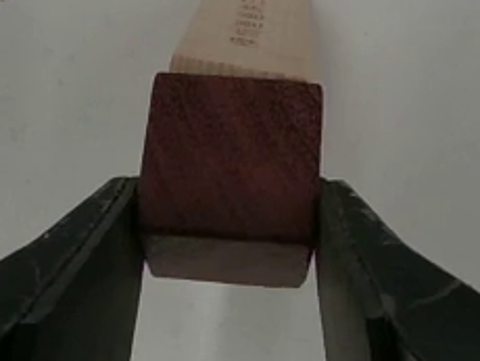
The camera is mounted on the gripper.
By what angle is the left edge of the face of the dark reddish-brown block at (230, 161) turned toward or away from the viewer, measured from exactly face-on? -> 0 deg.
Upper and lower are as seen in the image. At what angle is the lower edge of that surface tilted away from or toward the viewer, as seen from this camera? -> Toward by 9 deg.
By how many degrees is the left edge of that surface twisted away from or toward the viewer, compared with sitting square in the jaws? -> Toward by 2 deg.
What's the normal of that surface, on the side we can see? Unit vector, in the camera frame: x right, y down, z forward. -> [0.01, -0.13, -0.99]
